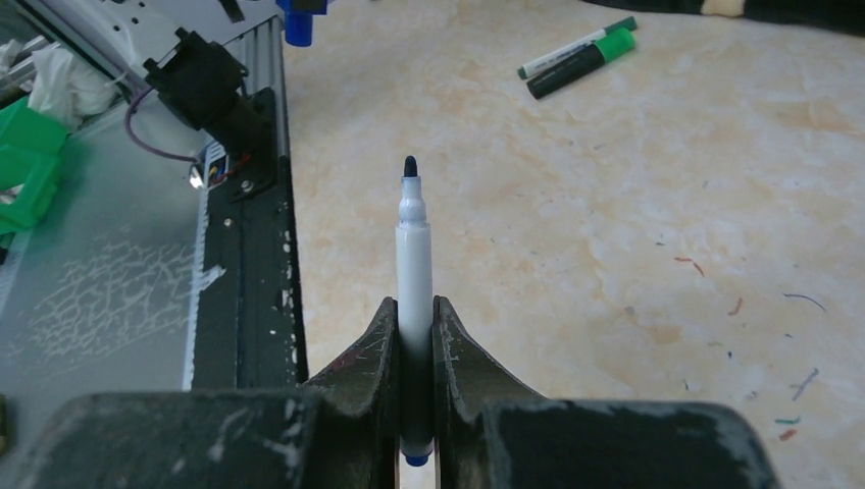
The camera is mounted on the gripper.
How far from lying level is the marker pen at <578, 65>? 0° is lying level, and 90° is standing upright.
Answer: 3 degrees
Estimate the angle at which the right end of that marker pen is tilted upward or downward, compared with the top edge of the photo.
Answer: 30 degrees upward
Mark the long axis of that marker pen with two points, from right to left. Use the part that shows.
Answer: <632, 34> and <530, 92>
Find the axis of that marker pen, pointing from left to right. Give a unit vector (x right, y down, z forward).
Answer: [0.87, -0.47, -0.17]
